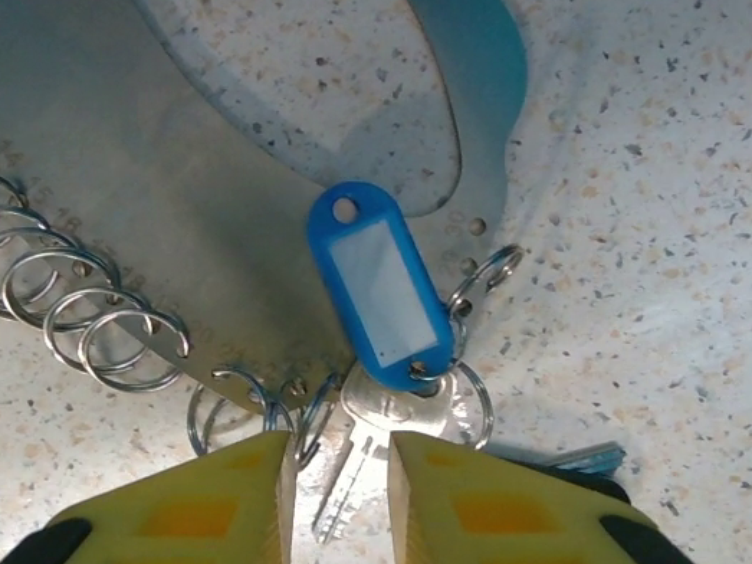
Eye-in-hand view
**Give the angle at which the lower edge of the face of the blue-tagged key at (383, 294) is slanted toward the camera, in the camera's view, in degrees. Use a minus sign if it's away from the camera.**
-4

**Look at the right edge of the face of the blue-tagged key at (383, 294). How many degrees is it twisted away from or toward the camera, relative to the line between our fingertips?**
1 degree toward the camera

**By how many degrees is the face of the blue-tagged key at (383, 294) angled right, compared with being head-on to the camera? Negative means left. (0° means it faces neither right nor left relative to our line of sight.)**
4

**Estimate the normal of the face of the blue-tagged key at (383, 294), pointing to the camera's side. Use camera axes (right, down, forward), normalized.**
x=0.05, y=0.06, z=-1.00

